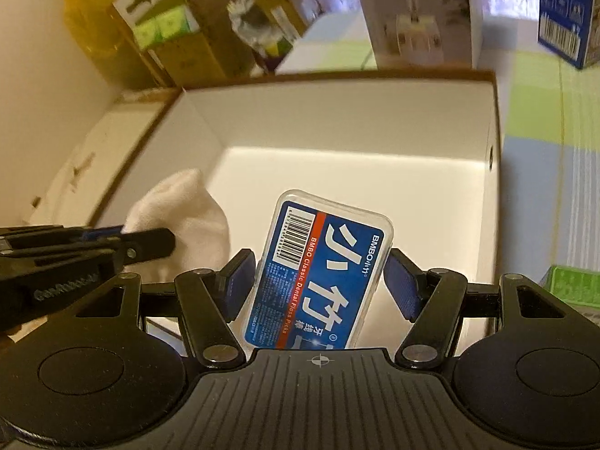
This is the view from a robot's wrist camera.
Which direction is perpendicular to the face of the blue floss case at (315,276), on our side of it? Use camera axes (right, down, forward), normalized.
(-0.34, 0.04, -0.94)

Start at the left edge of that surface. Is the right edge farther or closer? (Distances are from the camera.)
Closer.

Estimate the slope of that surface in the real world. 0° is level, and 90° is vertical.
31 degrees.

